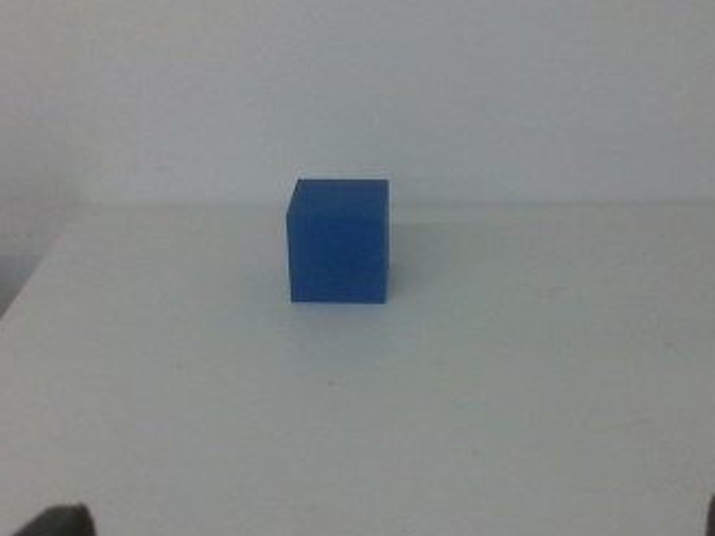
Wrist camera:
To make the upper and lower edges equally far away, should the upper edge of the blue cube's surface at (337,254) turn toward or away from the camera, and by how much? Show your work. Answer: Normal (right, down, forward): [-0.08, 0.54, -0.84]
Result: turn it 32 degrees away from the camera
